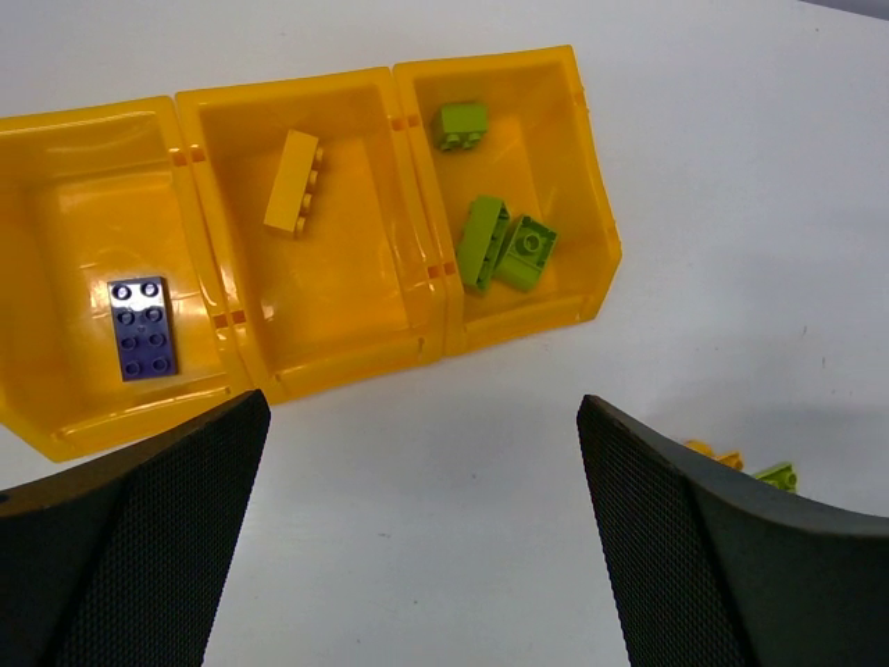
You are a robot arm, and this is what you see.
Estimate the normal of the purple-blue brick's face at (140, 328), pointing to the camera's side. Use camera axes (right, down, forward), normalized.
x=0.23, y=-0.05, z=-0.97
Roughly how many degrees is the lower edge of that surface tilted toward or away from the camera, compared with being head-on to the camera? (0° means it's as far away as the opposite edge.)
3° toward
